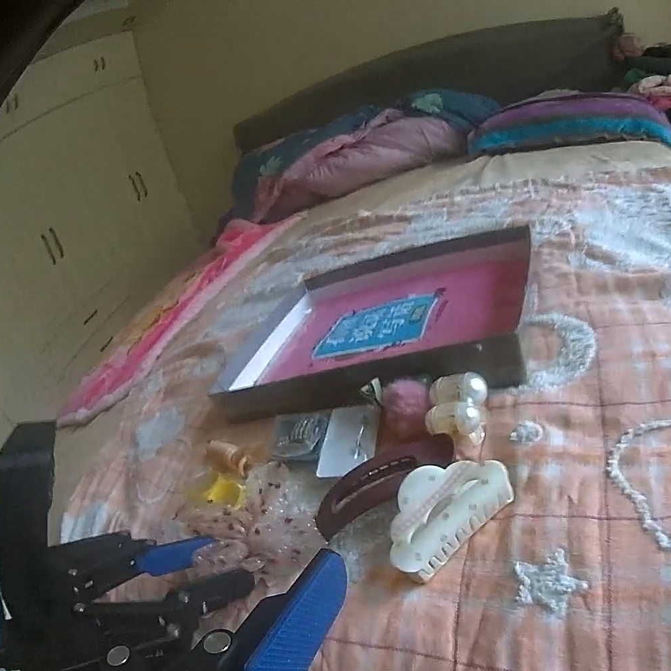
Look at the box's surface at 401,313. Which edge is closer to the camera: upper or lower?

lower

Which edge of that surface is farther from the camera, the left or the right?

left

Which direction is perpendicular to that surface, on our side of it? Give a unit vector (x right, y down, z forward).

(-0.44, -0.80, -0.40)

